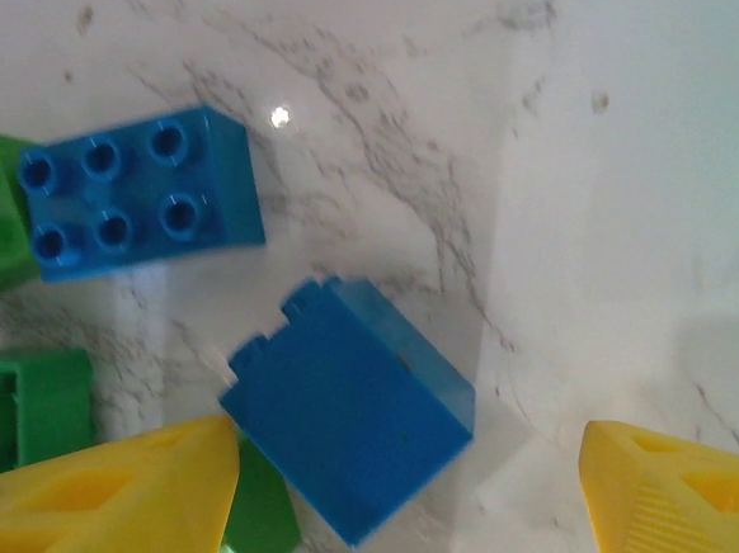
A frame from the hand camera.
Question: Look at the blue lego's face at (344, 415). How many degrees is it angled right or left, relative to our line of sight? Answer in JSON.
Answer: {"direction": "left", "degrees": 13}

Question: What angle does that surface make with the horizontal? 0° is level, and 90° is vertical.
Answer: 5 degrees

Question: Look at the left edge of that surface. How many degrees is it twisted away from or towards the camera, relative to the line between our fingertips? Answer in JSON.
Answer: {"direction": "away", "degrees": 5}

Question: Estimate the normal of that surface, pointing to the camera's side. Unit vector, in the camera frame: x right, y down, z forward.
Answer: x=-0.17, y=-0.01, z=-0.99

